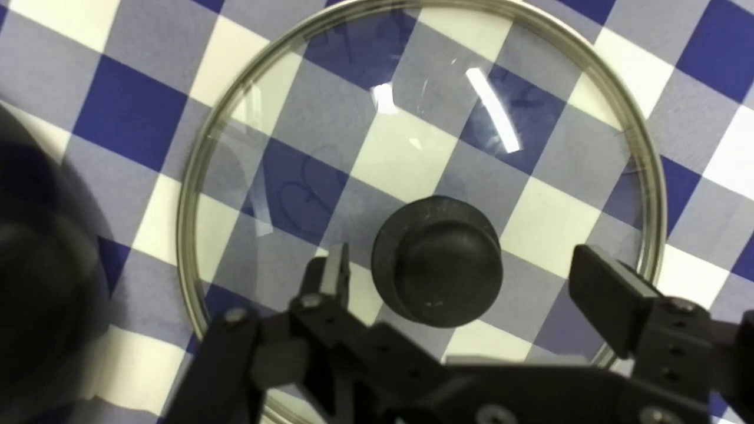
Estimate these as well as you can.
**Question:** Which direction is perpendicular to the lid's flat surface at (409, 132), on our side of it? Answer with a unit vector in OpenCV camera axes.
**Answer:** [0.06, 0.17, -0.98]

